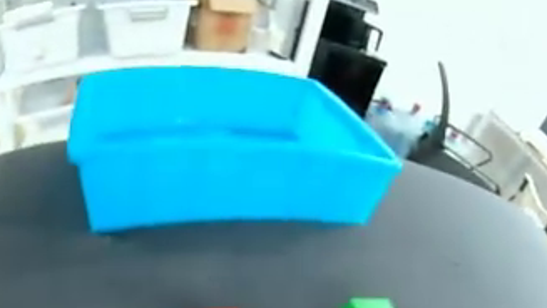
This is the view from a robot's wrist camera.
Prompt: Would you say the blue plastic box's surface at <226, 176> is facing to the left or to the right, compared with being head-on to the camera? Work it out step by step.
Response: Normal (right, down, forward): (0.29, 0.57, -0.77)
Result: Right.

